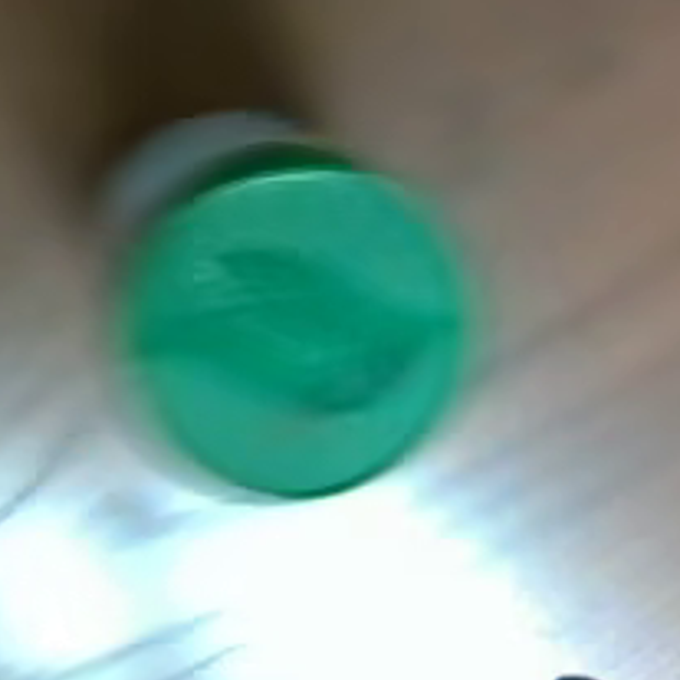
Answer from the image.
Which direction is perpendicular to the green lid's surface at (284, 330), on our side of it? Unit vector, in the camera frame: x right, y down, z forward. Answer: x=0.27, y=0.17, z=-0.95
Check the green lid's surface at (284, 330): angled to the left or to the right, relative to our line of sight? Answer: right
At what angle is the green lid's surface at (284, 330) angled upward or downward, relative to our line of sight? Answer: down by 9 degrees
